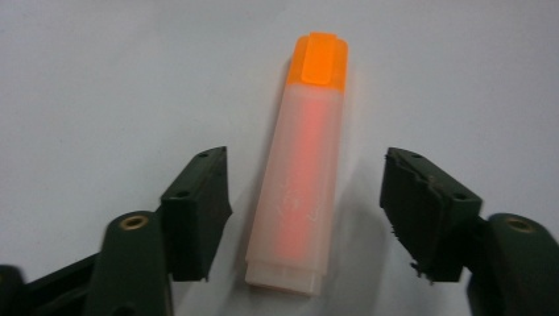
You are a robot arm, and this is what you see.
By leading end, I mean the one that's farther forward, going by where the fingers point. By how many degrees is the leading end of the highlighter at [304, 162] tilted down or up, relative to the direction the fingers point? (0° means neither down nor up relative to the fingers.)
up by 44°
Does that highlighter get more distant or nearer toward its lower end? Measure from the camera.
nearer
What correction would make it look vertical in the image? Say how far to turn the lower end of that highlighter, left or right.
turn it right by 9°
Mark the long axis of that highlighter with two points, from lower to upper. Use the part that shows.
[283, 291] and [324, 32]
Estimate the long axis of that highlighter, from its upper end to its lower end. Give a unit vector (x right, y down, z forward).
[-0.18, 0.86, -0.48]
